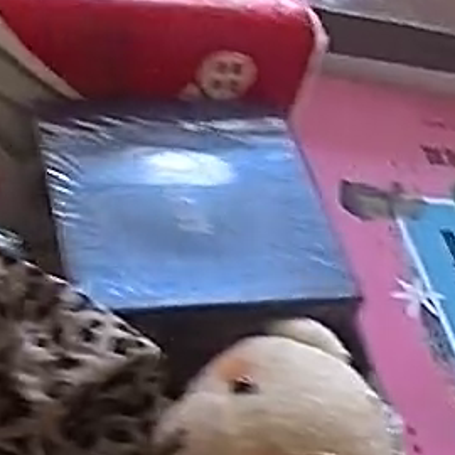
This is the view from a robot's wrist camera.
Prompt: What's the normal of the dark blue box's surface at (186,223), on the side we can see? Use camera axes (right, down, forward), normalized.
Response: x=0.26, y=-0.67, z=-0.70

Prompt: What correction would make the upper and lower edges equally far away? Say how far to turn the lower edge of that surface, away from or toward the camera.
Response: turn it 44 degrees away from the camera

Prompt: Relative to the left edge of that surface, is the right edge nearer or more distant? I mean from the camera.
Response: more distant

